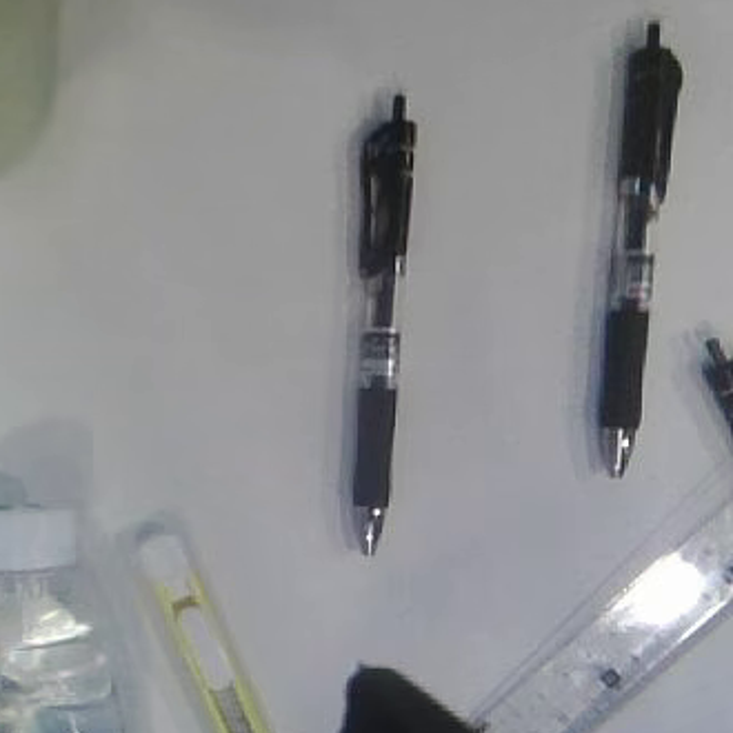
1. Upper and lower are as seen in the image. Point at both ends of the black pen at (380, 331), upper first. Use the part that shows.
(391, 96) and (371, 554)
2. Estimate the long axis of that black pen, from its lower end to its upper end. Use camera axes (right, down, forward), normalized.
x=0.03, y=-0.99, z=0.10
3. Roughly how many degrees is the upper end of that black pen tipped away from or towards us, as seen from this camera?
8 degrees away.
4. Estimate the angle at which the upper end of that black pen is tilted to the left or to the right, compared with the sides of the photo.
3 degrees right.
